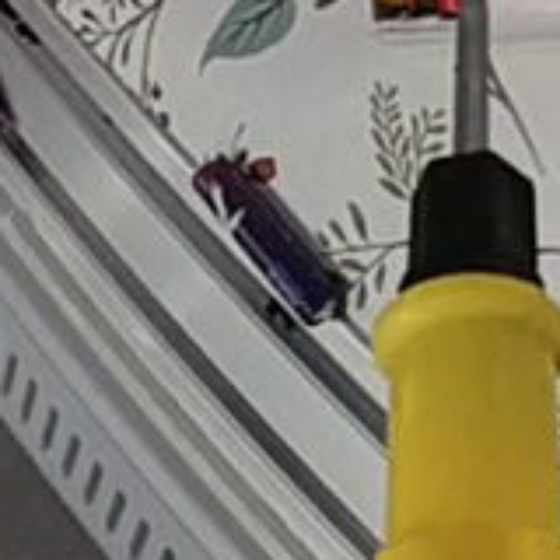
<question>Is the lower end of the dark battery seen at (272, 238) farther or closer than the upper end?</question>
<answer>closer</answer>
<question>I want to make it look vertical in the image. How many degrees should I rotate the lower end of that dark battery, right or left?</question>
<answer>turn it 37 deg left</answer>
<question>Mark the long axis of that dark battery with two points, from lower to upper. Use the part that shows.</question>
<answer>(333, 317) and (212, 158)</answer>
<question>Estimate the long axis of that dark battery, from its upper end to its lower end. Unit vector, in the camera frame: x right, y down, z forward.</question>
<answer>x=0.56, y=0.74, z=-0.38</answer>
